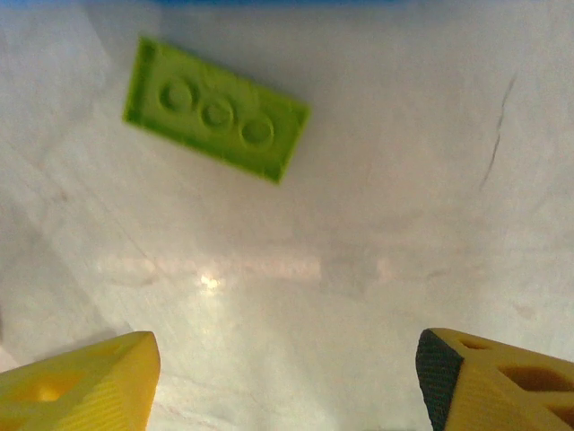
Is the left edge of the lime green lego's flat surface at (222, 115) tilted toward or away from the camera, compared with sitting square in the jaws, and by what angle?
away by 1°
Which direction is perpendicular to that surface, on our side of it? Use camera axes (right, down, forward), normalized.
(-0.01, 0.34, -0.94)
